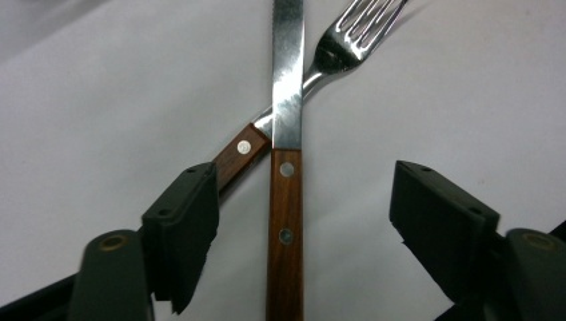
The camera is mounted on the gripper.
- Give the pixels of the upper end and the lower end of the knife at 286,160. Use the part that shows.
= 288,0 and 284,320
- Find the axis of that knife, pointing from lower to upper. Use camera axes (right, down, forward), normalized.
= [0.01, -0.98, 0.19]
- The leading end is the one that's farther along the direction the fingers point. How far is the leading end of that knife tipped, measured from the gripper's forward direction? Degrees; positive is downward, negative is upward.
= -62
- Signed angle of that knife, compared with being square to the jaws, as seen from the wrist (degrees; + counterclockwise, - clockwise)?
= -1
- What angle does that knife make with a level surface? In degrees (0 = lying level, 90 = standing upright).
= 3°
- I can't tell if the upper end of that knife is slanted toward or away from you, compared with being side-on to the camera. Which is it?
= away
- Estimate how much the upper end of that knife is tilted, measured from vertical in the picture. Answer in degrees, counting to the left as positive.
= -1
